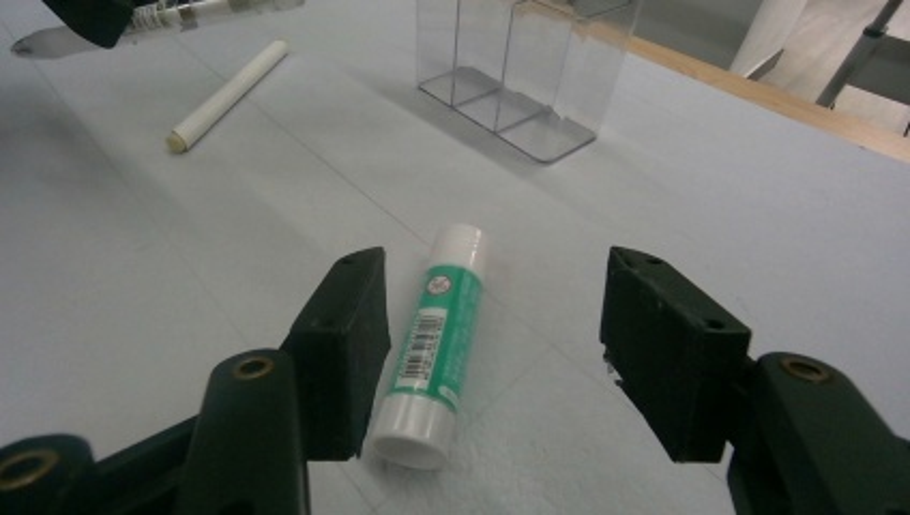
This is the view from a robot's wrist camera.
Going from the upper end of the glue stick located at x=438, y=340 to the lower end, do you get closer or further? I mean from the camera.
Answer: Closer.
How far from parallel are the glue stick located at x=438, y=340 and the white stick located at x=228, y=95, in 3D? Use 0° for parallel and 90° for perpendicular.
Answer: 2°.
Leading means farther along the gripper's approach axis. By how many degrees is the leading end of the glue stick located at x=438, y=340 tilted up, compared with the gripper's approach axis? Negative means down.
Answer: 29
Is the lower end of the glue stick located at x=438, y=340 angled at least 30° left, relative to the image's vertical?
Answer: No.
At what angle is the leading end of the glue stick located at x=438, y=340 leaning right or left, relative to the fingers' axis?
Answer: 11° right.
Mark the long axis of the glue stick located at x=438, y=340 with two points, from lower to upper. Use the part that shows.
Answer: x=408, y=466 and x=464, y=224
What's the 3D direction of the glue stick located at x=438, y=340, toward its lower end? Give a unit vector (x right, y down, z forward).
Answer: x=-0.17, y=0.72, z=-0.68
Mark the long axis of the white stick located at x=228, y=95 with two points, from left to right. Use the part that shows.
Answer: x=170, y=149 and x=285, y=43
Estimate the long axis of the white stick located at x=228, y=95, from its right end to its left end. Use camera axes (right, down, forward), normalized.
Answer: x=-0.16, y=0.70, z=-0.70
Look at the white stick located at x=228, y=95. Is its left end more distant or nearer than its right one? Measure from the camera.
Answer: Nearer.
